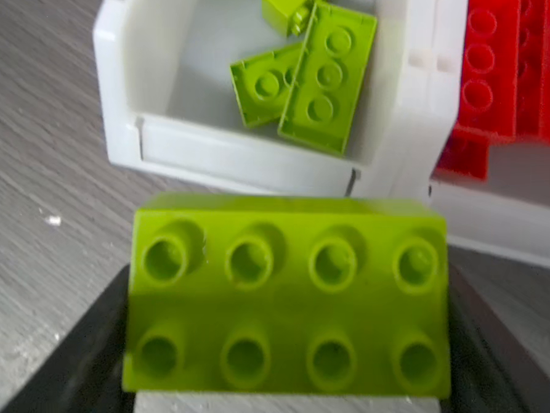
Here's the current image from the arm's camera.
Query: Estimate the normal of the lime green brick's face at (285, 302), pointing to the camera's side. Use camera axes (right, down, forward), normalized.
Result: [-0.03, 0.22, -0.98]
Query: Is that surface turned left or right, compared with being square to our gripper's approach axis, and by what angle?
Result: 0°
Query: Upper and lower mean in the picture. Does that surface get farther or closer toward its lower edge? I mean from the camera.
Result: Farther
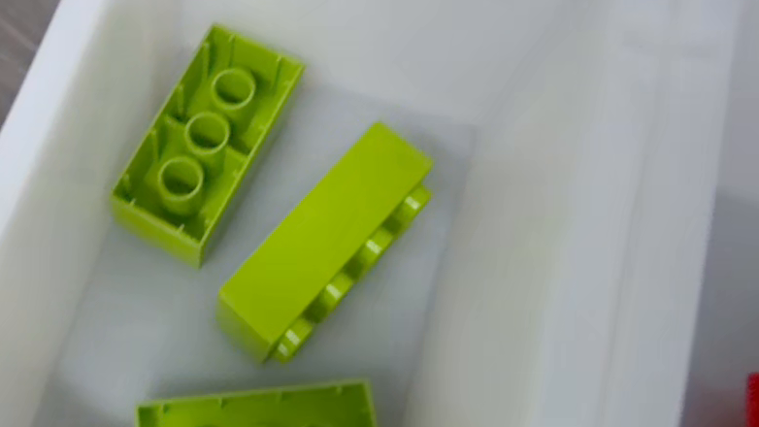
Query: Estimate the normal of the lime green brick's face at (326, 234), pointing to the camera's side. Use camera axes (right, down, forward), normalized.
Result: [0.21, -0.38, -0.90]
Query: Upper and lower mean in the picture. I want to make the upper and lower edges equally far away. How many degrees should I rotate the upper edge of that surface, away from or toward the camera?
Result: Turn it 21° toward the camera
